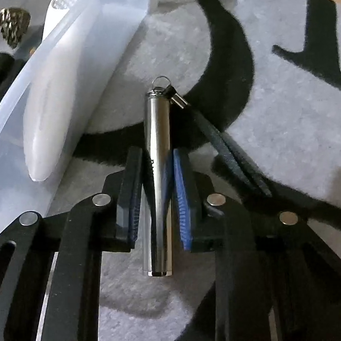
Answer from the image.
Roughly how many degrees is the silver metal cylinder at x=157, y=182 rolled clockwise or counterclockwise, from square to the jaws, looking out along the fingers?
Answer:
0 degrees.
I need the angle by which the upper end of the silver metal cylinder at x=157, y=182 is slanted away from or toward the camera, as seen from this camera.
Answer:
Away by 10 degrees.
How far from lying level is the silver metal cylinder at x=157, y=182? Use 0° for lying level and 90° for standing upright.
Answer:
4 degrees.
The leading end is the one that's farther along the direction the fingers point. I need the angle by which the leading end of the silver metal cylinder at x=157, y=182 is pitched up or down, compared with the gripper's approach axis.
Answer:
Up by 46 degrees.
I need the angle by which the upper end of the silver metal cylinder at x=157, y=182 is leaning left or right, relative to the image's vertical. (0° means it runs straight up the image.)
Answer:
0 degrees.
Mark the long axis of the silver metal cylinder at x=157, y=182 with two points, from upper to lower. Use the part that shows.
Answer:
x=157, y=86 and x=157, y=276
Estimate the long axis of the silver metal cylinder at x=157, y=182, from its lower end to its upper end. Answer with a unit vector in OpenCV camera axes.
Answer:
[-0.02, -0.98, 0.19]
